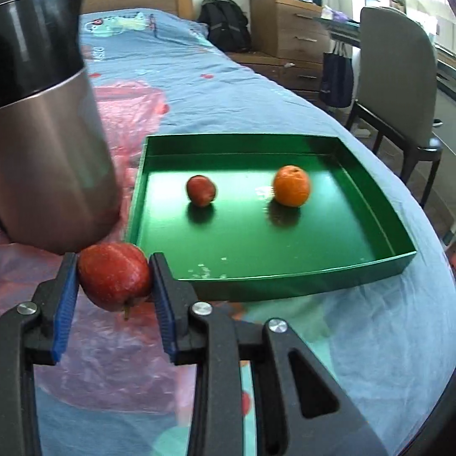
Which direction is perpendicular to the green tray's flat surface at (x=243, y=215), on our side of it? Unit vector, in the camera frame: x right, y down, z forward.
(0.13, -0.66, -0.74)
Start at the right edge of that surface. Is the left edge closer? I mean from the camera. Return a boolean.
true
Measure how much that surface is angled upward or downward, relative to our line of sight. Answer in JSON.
{"direction": "up", "degrees": 45}
